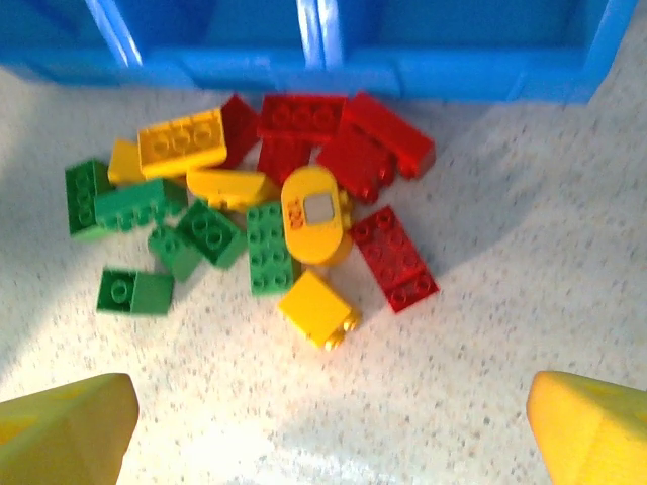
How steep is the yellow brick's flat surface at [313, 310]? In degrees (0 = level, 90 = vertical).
0 deg
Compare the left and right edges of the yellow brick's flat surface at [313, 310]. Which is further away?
Left
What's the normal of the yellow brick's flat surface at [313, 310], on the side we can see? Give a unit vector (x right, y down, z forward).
(-0.28, -0.18, -0.94)
